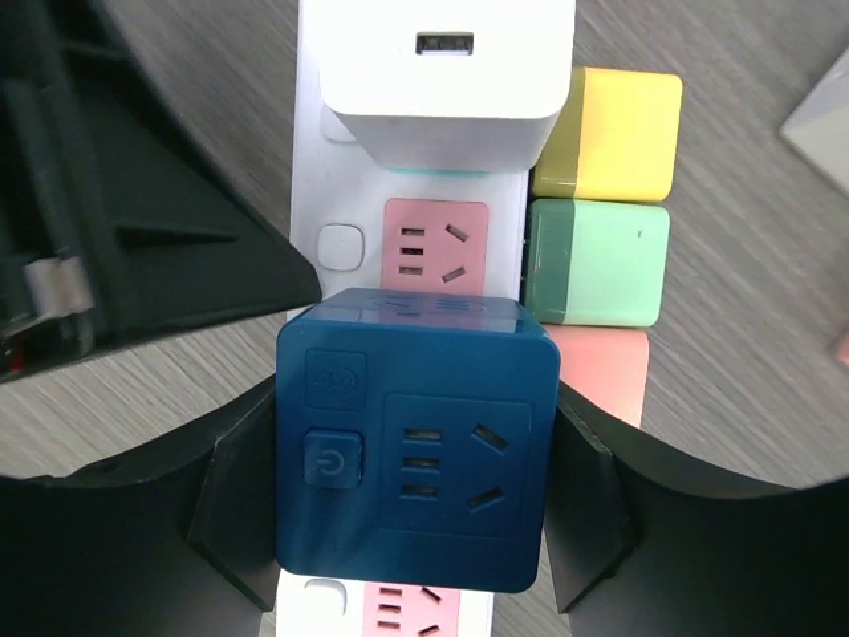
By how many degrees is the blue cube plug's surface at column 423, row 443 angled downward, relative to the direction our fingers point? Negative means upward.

-41

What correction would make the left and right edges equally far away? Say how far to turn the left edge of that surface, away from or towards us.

Turn it towards us by 5 degrees

